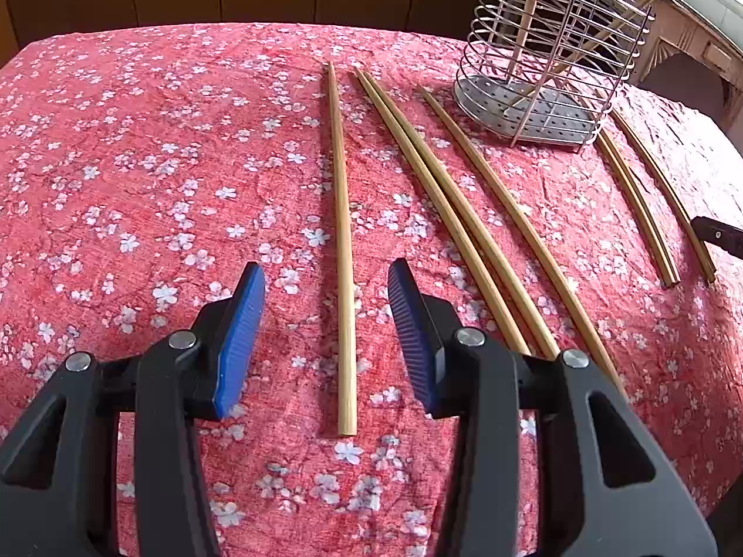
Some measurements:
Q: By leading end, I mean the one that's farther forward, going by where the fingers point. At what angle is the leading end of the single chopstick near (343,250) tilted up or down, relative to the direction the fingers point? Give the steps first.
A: Ends: upper (332,62); lower (350,436)
Axis, lower to upper (right, down, forward): (-0.09, -0.87, 0.48)
Fingers: (-0.12, -0.52, 0.85)
Result: 30 degrees up
